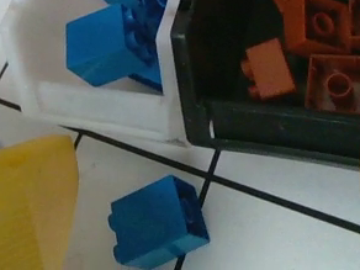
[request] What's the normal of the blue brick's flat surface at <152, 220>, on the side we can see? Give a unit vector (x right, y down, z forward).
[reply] x=-0.41, y=-0.28, z=-0.87
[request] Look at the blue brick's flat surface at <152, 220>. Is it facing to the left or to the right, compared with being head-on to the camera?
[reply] to the left
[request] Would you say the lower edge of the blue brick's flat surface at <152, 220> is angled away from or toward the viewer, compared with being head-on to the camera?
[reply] toward the viewer
